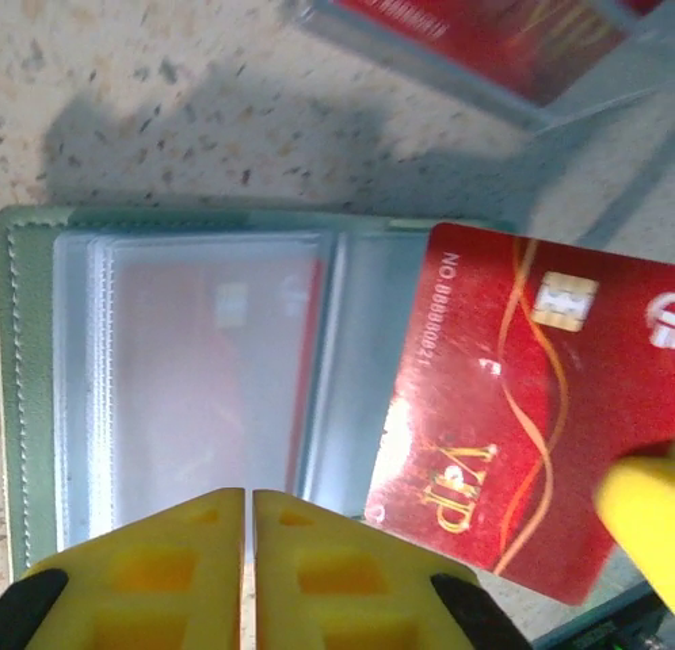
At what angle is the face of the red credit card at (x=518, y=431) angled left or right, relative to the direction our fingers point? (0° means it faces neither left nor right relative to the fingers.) Left by 25°.
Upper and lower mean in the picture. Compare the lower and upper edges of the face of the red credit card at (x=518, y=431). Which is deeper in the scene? The lower edge.
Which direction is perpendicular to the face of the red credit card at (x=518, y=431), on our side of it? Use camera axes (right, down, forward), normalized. (-0.28, 0.31, -0.91)
